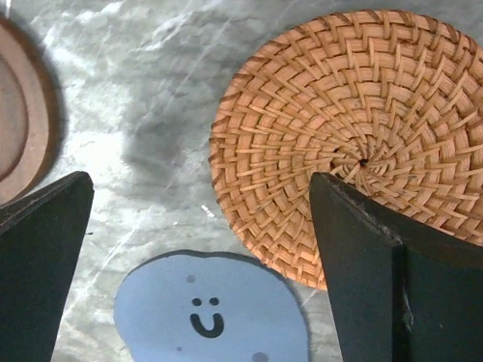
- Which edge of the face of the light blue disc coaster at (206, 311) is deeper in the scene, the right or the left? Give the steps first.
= Normal (right, down, forward): [-0.08, 0.39, -0.92]
Result: the left edge
